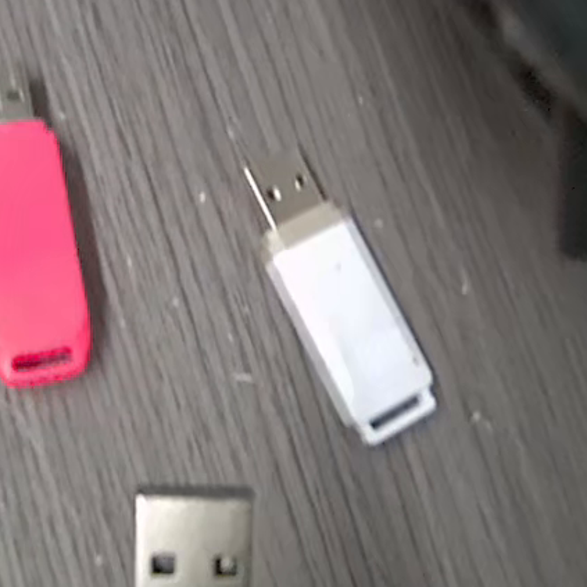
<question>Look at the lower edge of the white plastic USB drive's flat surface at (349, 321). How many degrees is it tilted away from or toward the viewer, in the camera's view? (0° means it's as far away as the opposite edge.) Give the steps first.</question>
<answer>Normal (right, down, forward): x=0.20, y=-0.16, z=-0.97
Result: 8 deg toward</answer>
